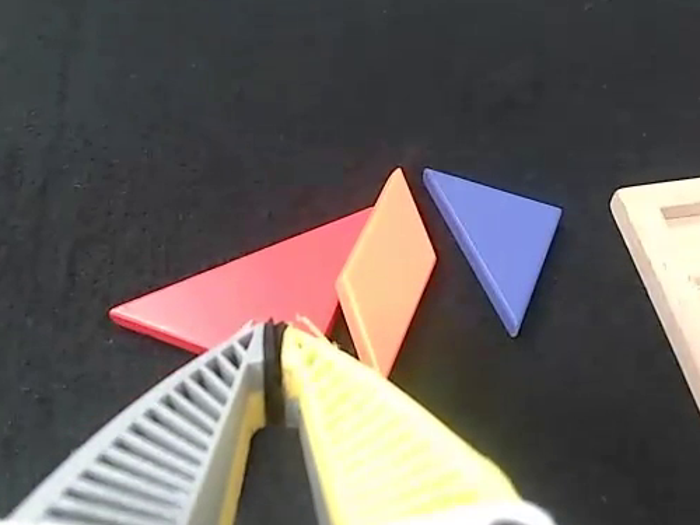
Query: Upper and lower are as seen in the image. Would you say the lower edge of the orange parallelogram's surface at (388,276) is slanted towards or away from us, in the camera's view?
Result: Towards.
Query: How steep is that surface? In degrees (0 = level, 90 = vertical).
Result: 36 degrees.
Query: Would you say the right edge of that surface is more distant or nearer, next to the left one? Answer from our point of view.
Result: More distant.
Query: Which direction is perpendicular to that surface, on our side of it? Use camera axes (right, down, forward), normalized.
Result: x=0.55, y=-0.37, z=-0.75
